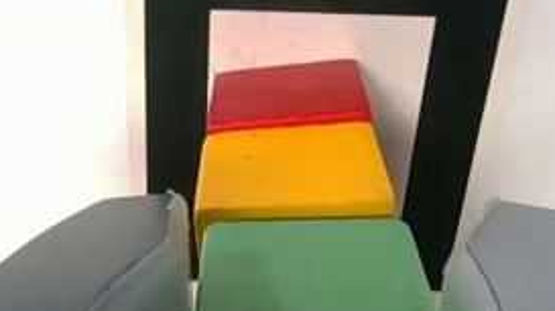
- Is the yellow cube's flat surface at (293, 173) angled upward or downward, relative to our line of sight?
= up
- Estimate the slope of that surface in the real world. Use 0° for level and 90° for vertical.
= 87°
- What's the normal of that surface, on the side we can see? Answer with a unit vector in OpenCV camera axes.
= [-0.04, -0.89, -0.45]
